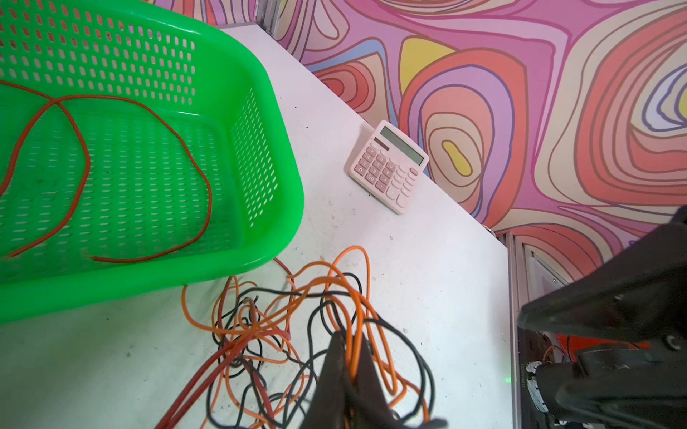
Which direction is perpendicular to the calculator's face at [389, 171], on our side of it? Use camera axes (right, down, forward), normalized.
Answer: x=0.39, y=-0.41, z=-0.83
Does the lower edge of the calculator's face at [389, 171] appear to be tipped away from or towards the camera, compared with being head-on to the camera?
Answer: Towards.
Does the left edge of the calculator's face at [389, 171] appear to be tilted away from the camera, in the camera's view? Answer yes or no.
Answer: No.
